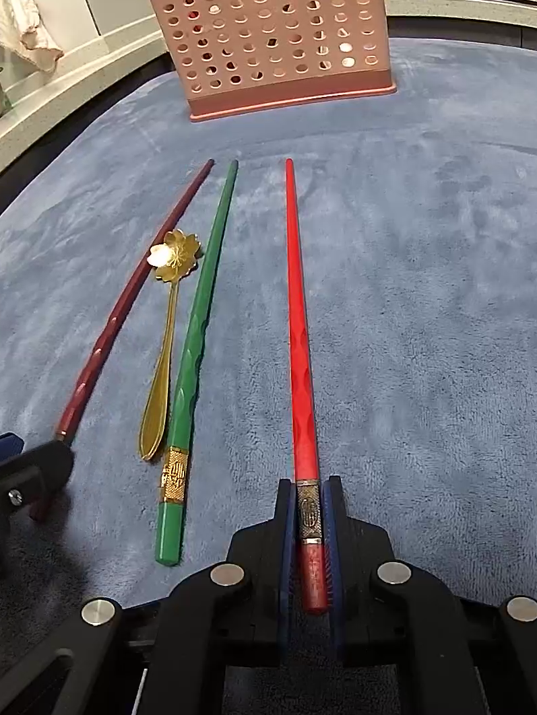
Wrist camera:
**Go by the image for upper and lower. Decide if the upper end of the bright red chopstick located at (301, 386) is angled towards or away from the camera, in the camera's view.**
Away

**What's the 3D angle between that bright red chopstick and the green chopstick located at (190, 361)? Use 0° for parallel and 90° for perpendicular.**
2 degrees

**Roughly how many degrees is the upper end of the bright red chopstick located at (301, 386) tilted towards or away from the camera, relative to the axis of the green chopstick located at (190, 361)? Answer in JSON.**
{"direction": "away", "degrees": 1}

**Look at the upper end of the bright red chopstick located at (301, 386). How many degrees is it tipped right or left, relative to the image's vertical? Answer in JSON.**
{"direction": "left", "degrees": 3}

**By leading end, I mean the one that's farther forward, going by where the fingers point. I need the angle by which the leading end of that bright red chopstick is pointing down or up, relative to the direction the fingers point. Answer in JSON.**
{"direction": "up", "degrees": 42}

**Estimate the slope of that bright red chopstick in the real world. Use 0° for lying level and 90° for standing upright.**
1 degree

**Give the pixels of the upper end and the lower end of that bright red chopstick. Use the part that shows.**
(289, 159) and (315, 614)

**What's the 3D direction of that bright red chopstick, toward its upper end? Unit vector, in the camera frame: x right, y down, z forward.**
x=0.00, y=-0.79, z=0.61

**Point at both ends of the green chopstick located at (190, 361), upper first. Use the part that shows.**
(235, 160) and (166, 565)

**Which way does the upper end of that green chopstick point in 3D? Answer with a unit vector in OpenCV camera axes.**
x=0.03, y=-0.80, z=0.59

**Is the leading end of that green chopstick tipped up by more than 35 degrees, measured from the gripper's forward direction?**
Yep

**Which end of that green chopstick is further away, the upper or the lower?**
The upper end

